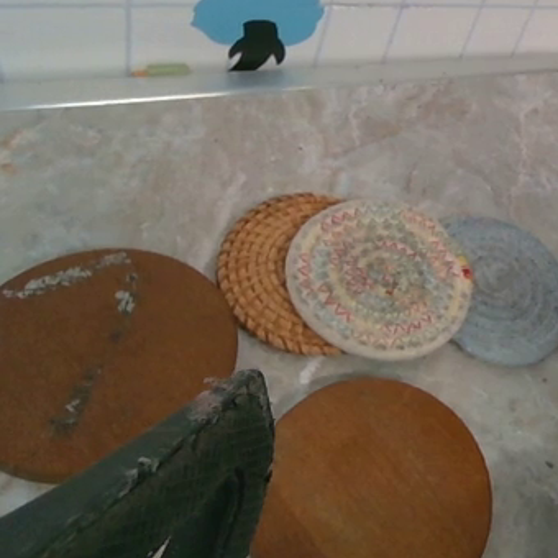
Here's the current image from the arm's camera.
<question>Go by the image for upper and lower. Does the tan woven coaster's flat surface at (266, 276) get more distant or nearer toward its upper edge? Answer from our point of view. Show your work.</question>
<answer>Normal (right, down, forward): x=0.11, y=-0.55, z=-0.83
Result: More distant.</answer>
